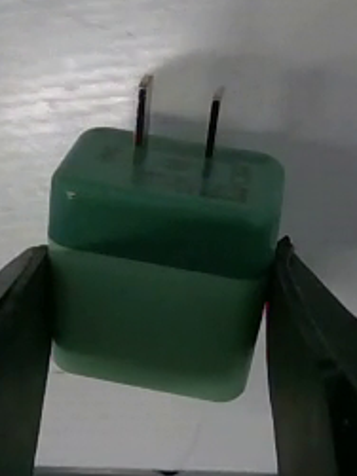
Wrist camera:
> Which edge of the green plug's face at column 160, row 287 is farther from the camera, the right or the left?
left
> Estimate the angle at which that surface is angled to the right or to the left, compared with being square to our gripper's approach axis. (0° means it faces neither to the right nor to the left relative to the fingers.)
left by 9°
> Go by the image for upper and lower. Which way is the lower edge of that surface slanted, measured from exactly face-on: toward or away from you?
away
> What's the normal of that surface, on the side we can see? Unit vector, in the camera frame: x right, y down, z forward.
x=-0.16, y=0.52, z=-0.84
